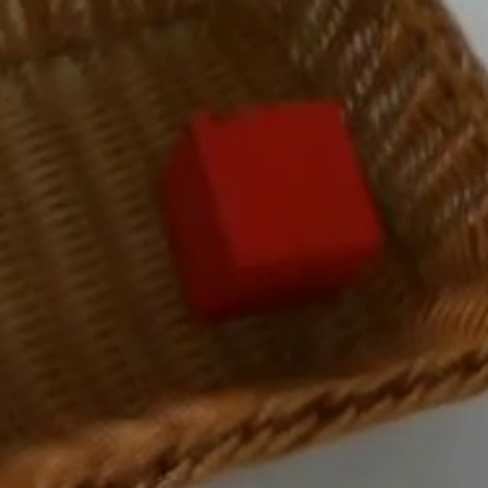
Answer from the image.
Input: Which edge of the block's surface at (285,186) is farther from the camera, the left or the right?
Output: Right
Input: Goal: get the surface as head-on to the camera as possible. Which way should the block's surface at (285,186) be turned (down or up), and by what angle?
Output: Turn it 25 degrees down
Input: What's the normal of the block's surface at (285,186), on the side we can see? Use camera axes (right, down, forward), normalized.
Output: [0.28, -0.38, -0.88]
